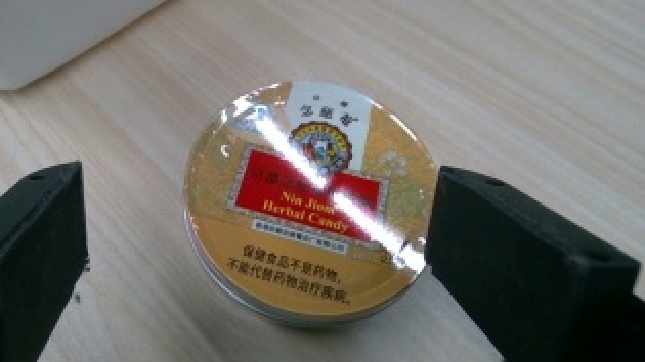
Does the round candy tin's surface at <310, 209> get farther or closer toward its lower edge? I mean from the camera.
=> closer
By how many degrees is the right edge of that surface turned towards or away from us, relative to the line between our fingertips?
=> towards us by 2 deg
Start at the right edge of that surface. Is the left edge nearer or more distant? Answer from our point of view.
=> nearer
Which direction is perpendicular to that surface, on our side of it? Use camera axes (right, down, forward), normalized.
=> [0.19, -0.43, -0.88]
